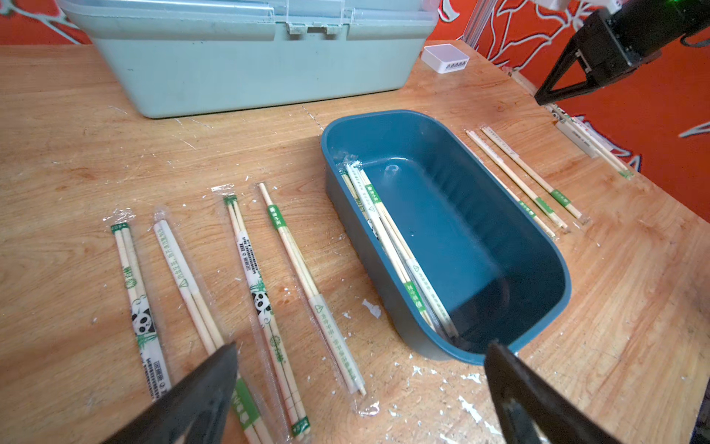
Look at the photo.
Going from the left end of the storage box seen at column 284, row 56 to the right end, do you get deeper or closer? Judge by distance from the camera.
Deeper

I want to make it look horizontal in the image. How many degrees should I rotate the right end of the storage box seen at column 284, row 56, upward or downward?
Turn it downward by 4 deg

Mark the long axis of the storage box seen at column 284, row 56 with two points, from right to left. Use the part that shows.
column 435, row 46 and column 91, row 68

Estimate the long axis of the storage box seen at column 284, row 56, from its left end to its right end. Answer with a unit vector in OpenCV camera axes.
(0.86, -0.32, 0.41)

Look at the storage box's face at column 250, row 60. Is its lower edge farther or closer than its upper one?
Farther

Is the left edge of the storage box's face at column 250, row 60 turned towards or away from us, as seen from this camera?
Towards us

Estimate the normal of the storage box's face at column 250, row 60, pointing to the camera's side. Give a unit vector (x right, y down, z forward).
(0.45, 0.84, -0.29)

